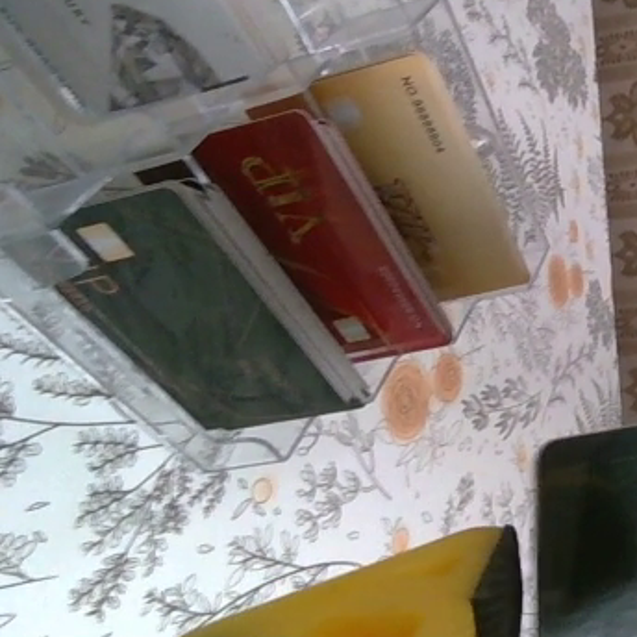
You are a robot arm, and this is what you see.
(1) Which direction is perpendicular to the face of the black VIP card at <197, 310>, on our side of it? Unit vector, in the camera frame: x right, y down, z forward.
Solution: x=-0.22, y=0.68, z=-0.70
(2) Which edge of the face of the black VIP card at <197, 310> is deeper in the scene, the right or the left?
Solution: left
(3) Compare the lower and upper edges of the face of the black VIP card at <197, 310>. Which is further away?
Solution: lower
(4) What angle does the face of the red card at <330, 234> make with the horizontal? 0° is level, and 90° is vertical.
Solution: 77°
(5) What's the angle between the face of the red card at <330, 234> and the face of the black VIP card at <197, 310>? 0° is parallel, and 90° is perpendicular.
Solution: 2°
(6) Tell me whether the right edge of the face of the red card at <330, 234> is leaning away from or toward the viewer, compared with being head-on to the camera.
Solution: toward
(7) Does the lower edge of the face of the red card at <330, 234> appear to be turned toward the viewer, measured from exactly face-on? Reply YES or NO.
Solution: NO
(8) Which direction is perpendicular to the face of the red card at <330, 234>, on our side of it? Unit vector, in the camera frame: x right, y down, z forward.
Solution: x=-0.24, y=0.70, z=-0.67
